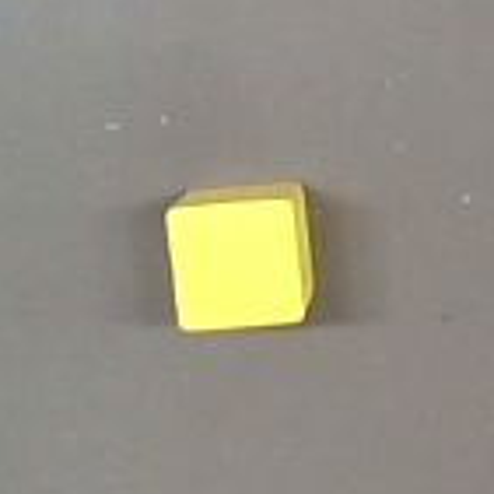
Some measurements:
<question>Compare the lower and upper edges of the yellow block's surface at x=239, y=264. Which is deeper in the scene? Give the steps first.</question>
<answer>Normal (right, down, forward): [-0.13, 0.16, -0.98]
Result: Lower</answer>
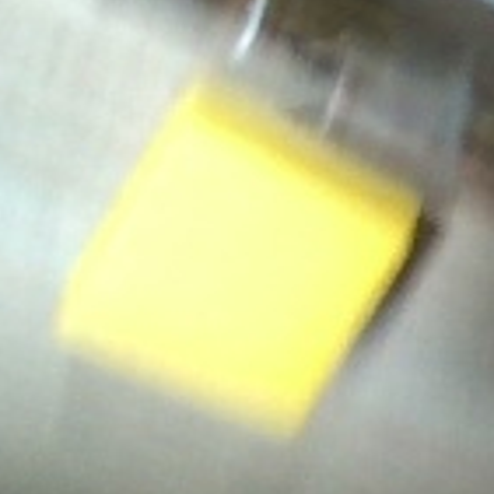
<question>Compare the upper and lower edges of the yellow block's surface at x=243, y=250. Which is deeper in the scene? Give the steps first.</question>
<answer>Normal (right, down, forward): [-0.13, 0.33, -0.94]
Result: Lower</answer>
